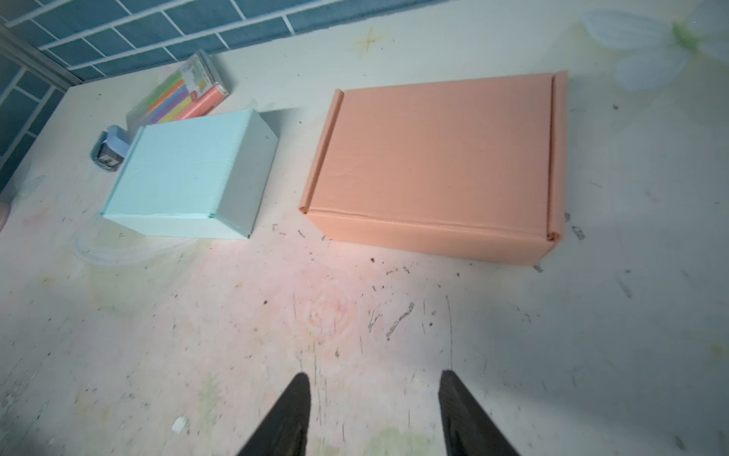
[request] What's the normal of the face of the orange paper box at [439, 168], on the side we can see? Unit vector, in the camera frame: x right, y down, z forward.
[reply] [-0.31, -0.39, -0.87]
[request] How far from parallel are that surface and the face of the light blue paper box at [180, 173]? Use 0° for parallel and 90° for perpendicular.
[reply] 2 deg
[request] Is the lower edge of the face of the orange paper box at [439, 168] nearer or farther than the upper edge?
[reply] nearer
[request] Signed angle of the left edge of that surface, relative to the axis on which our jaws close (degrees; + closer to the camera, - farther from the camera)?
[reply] -17
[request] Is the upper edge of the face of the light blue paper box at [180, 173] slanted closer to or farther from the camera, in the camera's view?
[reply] farther from the camera
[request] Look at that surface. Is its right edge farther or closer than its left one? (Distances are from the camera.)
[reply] closer
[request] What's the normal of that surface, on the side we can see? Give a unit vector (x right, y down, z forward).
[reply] [-0.32, -0.37, -0.87]
